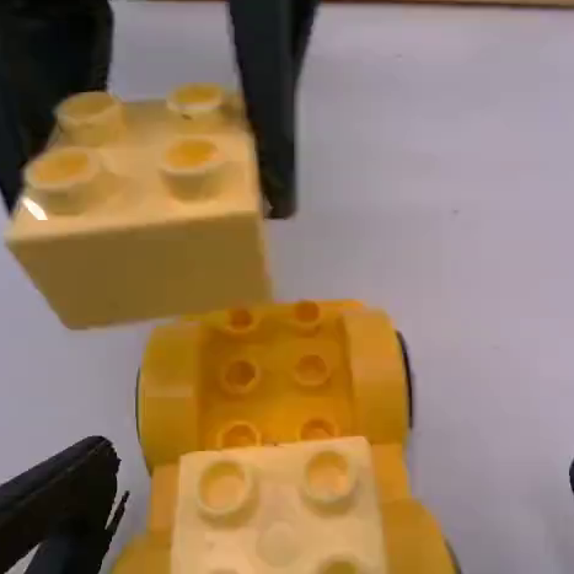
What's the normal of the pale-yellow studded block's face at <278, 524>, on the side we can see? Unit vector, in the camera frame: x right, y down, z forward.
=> x=-0.04, y=-0.69, z=-0.72
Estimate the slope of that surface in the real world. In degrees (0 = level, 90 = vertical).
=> 1°
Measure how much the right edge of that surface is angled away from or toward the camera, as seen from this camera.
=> 4° toward the camera
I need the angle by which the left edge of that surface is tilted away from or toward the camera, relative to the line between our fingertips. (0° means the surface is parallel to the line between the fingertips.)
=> 3° toward the camera
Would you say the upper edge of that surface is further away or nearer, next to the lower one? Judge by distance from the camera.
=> further away
